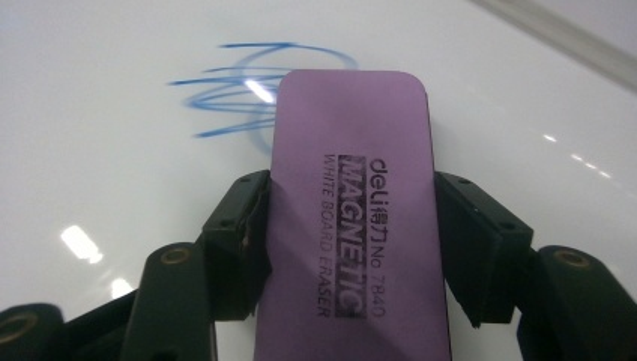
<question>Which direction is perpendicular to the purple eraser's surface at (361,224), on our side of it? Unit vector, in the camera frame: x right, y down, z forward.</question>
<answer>x=-0.02, y=-0.31, z=-0.95</answer>
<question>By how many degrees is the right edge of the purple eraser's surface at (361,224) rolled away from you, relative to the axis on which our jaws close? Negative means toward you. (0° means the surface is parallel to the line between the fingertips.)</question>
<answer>-2</answer>
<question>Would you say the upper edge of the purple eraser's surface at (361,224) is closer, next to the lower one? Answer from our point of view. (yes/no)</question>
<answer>No</answer>
